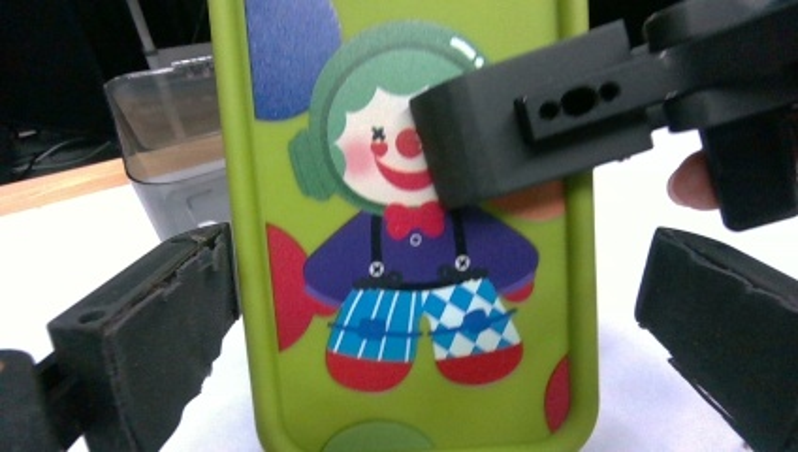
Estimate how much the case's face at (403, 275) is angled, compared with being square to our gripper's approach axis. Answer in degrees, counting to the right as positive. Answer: 0
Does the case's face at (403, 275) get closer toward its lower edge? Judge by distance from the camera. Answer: no
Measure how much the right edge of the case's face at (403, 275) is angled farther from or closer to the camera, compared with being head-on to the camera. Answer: farther by 1 degree
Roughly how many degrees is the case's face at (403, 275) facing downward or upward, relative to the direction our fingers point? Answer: up by 12 degrees
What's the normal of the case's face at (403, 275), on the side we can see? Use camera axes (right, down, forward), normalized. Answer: (0.00, 0.10, -1.00)
